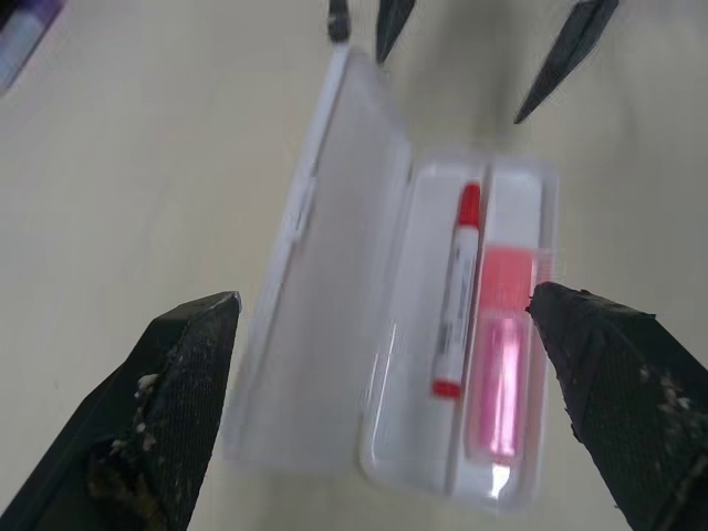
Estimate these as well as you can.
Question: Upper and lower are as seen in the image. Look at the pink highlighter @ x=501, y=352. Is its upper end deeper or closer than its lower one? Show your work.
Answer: Ends: upper x=506, y=248; lower x=495, y=462
Axis, lower to upper (right, down, forward): [0.16, -0.93, 0.33]
Result: Deeper.

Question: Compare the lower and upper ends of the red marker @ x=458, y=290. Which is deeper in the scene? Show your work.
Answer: Ends: upper x=473, y=183; lower x=443, y=397
Axis, lower to upper (right, down, forward): [0.21, -0.91, 0.35]
Result: The upper end.

